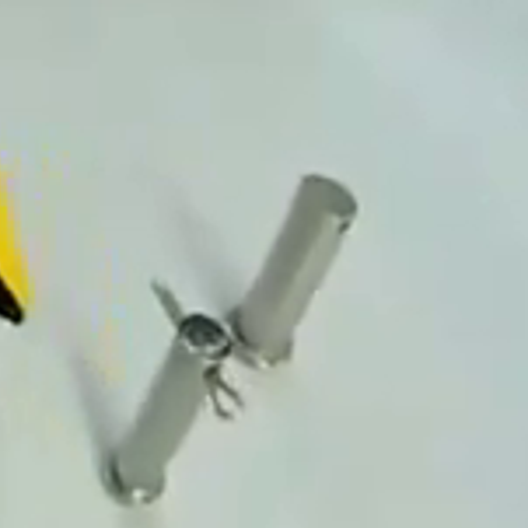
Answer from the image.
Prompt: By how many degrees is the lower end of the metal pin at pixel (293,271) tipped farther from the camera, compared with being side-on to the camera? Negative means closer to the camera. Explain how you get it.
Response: Ends: lower (247,357); upper (335,182)
Axis, upper to lower (right, down, forward): (-0.36, 0.73, 0.58)
Result: 36

